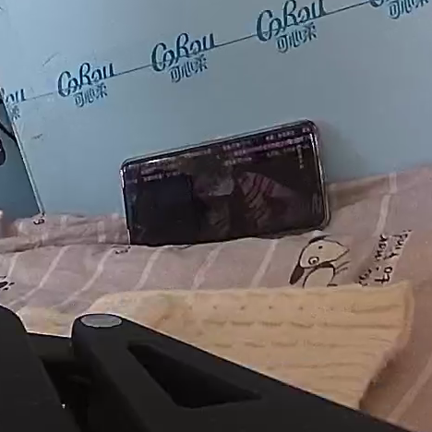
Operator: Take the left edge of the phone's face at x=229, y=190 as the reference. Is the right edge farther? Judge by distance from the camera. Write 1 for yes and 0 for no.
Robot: 0
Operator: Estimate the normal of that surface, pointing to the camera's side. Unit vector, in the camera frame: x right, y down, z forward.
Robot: x=-0.33, y=0.00, z=-0.94
